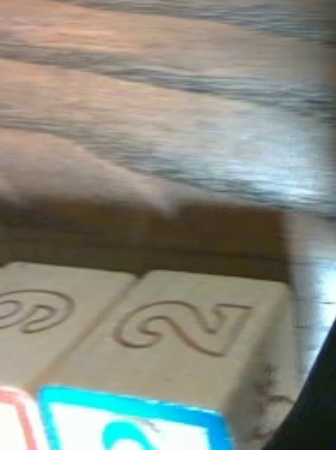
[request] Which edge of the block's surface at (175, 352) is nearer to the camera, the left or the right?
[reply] Right
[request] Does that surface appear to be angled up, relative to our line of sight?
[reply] Yep
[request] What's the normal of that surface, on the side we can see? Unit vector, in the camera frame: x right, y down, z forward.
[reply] x=-0.17, y=-0.85, z=-0.50
